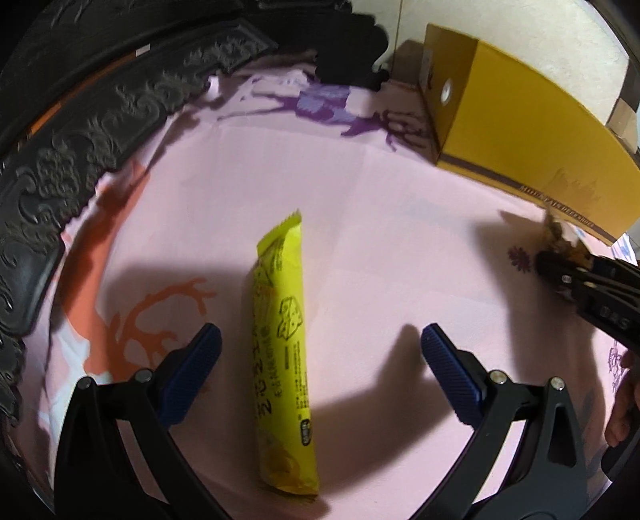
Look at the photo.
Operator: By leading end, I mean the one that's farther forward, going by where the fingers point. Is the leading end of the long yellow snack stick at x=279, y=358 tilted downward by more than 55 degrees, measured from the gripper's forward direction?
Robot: Nope
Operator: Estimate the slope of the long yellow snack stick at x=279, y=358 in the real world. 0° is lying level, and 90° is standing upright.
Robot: 0 degrees
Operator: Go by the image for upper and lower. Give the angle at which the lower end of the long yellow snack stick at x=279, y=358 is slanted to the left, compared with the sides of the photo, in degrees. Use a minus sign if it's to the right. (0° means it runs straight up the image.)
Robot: -2
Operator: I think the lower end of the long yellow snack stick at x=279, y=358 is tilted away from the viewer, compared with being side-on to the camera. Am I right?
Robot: Nope
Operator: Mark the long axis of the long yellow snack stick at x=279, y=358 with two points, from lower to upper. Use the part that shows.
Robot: x=290, y=500 and x=280, y=211
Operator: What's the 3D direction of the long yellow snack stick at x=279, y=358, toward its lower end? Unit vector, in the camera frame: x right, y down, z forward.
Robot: x=0.07, y=0.87, z=-0.50
